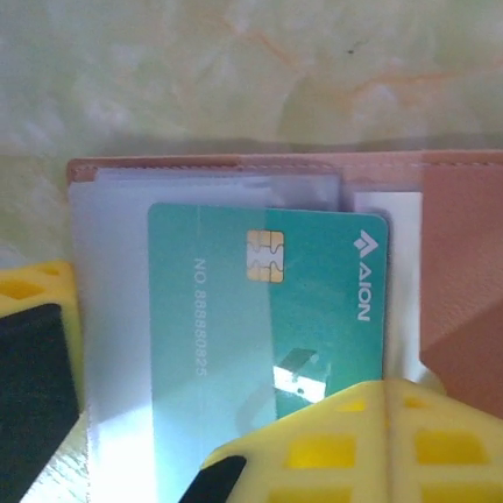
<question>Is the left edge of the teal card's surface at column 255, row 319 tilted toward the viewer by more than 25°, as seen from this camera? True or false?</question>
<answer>False</answer>
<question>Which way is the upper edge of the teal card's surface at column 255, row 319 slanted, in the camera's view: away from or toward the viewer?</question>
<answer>Toward the viewer</answer>
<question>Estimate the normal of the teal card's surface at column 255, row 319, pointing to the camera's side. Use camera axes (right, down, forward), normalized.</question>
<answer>x=-0.57, y=0.15, z=-0.80</answer>
